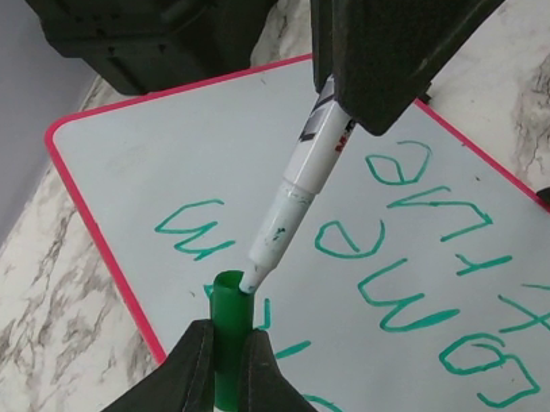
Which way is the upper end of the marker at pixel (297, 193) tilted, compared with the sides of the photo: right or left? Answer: right
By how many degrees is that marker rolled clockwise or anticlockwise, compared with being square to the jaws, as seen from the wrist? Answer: clockwise by 26 degrees
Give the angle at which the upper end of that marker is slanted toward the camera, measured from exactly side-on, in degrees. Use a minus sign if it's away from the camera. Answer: 13
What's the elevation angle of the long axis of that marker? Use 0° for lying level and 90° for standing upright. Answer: 28 degrees
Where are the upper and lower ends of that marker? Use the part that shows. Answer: (350, 86) and (247, 293)
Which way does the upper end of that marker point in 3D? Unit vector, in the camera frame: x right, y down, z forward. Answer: (0.42, -0.87, -0.25)
